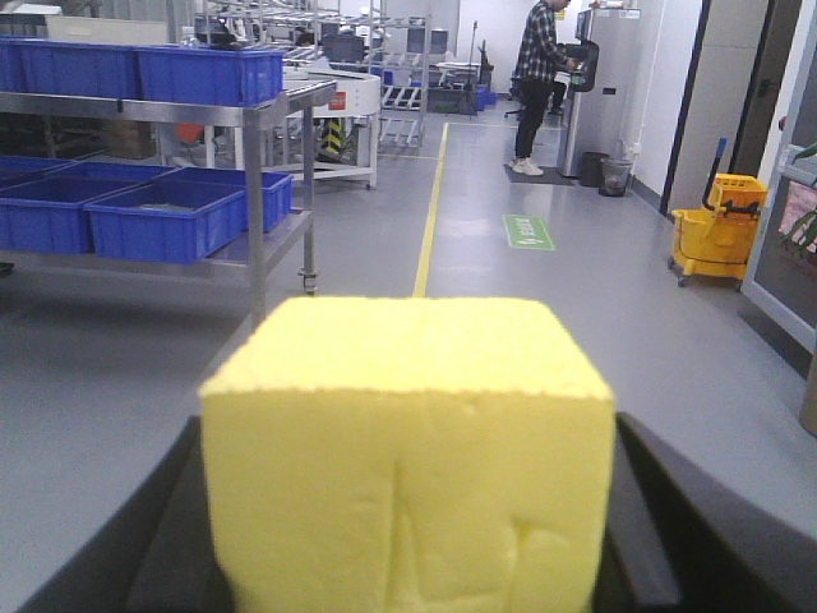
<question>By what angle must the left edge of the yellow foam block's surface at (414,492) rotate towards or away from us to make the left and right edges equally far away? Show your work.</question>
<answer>Normal (right, down, forward): (0.04, 0.34, -0.94)
Result: turn it away from us by 3°</answer>
